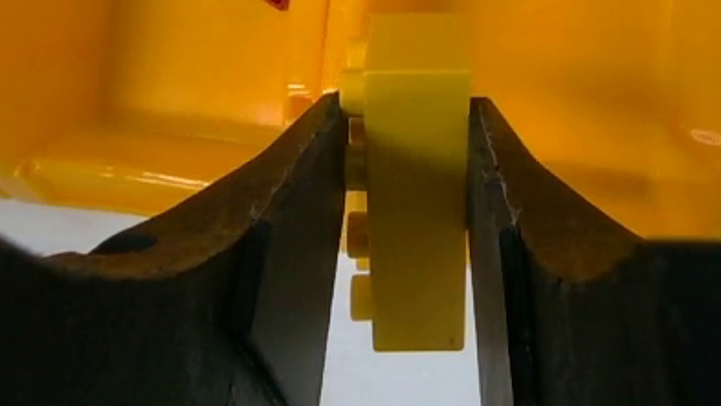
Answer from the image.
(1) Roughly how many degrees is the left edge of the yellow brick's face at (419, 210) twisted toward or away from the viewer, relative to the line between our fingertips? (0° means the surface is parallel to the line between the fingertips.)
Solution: 3 degrees toward.
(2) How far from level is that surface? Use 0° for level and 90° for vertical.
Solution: 18 degrees.
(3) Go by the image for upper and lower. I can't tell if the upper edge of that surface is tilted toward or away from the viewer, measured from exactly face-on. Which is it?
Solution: Toward.
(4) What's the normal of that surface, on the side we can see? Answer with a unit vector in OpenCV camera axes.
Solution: (-0.05, 0.54, -0.84)
